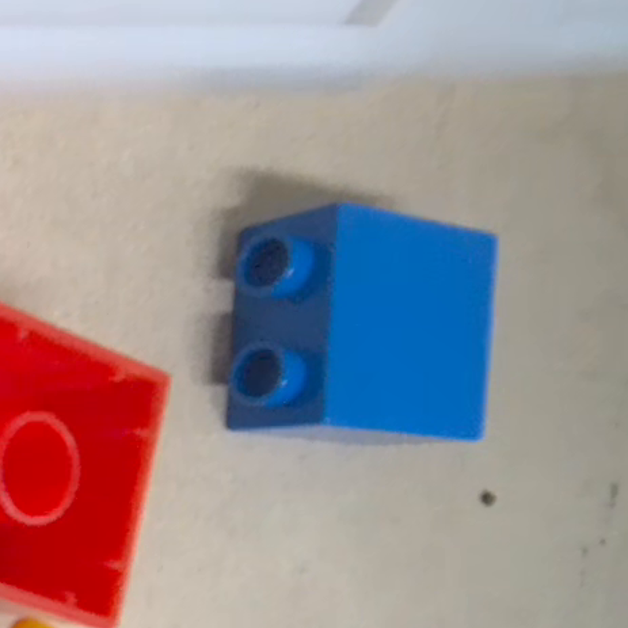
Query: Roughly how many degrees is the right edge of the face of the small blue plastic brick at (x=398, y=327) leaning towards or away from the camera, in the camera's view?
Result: Away by 58°.
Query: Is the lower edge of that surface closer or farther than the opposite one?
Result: Closer.
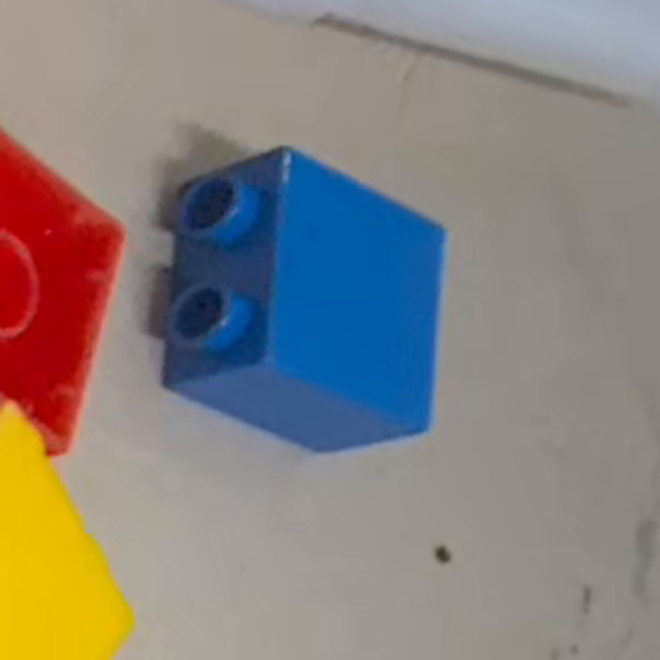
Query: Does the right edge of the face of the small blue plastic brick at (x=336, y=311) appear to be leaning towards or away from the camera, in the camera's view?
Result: Away.
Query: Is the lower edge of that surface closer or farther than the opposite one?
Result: Closer.
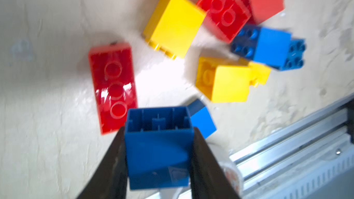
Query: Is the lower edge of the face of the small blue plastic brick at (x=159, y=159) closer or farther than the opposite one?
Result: Farther.
